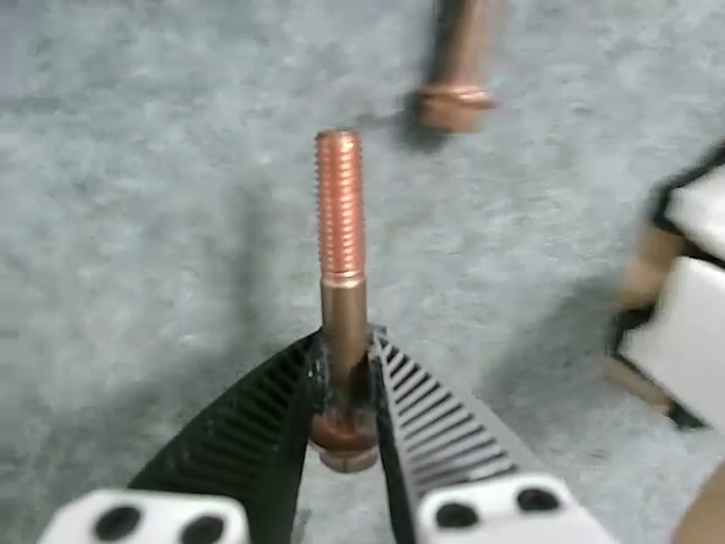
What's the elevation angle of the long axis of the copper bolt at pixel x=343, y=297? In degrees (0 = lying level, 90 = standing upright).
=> 7°
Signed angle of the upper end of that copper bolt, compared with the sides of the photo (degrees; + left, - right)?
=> 1
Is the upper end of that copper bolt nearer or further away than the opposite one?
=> nearer
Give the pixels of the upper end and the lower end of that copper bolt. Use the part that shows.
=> x=339, y=130 and x=347, y=471
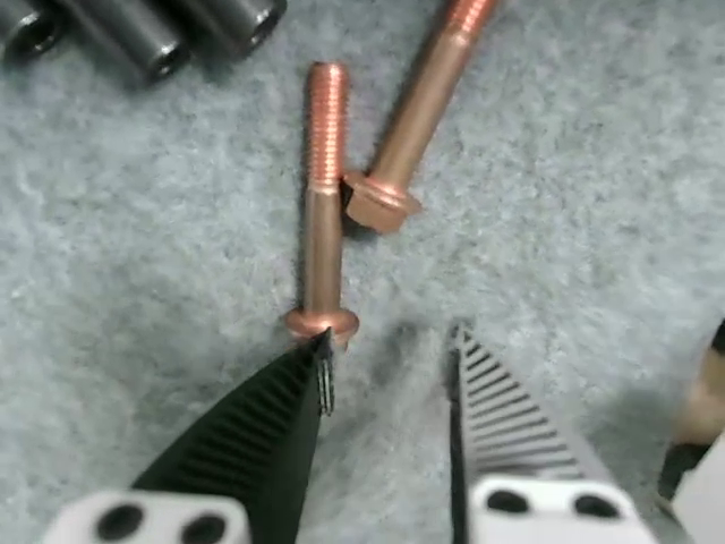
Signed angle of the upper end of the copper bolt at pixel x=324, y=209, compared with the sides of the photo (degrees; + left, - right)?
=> -2
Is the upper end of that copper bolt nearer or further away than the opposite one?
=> nearer
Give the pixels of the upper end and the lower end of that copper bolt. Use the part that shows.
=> x=329, y=63 and x=319, y=345
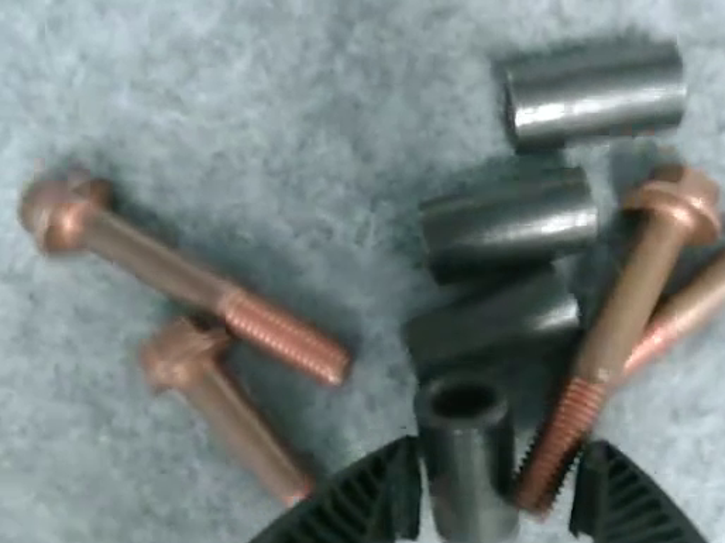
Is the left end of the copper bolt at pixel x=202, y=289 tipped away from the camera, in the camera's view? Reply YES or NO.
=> YES
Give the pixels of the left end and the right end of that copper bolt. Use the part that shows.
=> x=26, y=188 and x=347, y=372
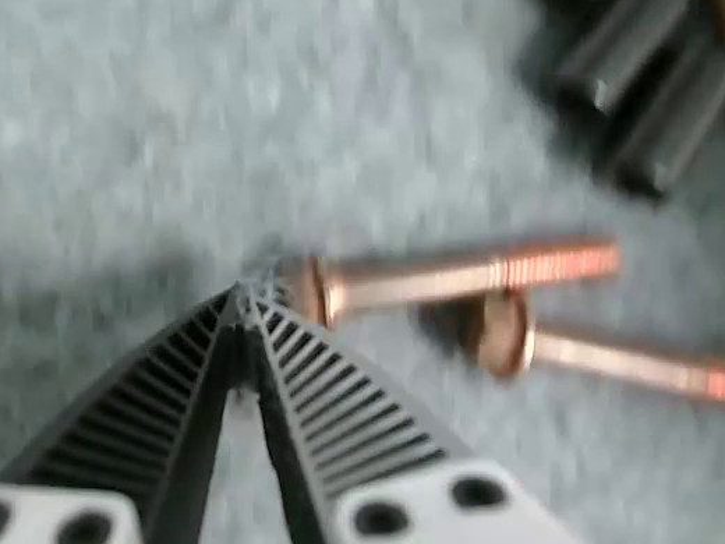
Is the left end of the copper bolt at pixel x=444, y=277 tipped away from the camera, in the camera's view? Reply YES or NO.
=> NO
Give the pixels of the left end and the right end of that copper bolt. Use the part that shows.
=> x=290, y=297 and x=619, y=255
